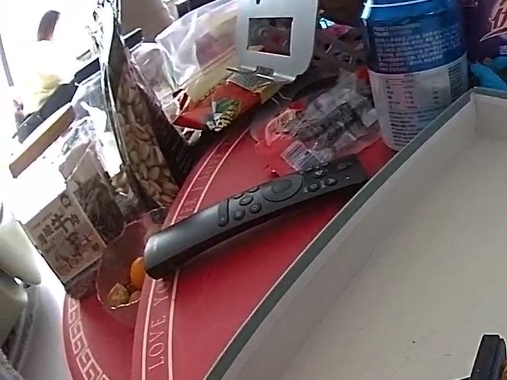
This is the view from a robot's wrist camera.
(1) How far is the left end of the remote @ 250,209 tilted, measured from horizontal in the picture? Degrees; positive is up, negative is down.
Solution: -24
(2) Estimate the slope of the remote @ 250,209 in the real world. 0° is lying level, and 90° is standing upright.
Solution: 0 degrees
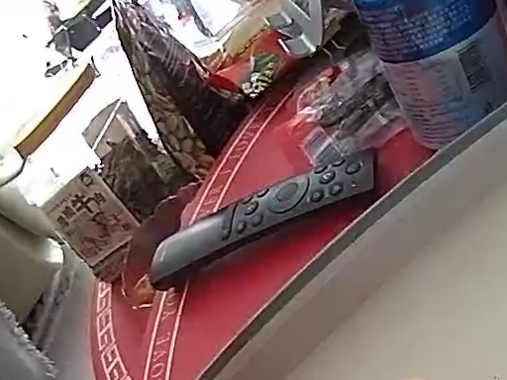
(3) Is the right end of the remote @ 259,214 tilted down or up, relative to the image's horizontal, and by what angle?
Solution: up by 26 degrees
